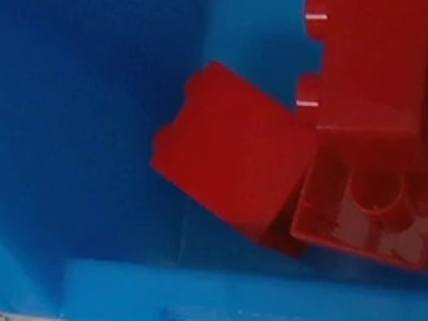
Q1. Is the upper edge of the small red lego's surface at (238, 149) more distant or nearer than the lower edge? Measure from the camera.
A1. More distant.

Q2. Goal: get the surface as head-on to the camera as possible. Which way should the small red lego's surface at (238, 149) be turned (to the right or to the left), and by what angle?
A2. Turn it to the right by 21 deg.

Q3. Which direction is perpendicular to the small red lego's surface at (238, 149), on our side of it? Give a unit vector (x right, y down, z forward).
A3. [-0.37, -0.32, -0.87]

